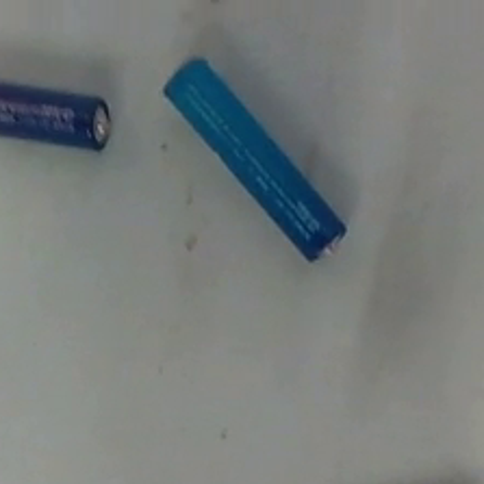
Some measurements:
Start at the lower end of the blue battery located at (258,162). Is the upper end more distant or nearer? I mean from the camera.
More distant.
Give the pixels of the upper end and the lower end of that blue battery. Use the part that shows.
(179,68) and (330,247)
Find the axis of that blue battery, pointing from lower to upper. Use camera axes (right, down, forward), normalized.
x=-0.64, y=-0.73, z=0.22
